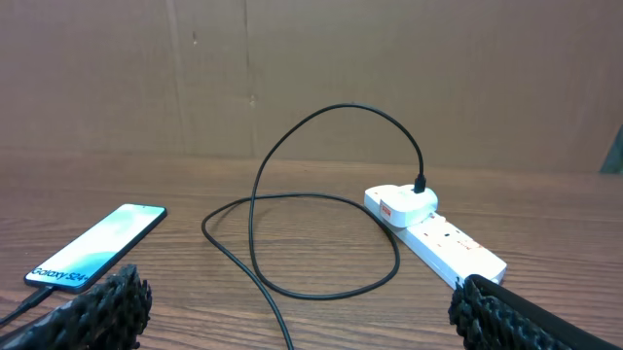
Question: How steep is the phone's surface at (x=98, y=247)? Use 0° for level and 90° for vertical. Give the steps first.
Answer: Normal (right, down, forward): [0.00, -0.90, -0.45]
Up: [0.01, -0.90, -0.44]
Result: 0°

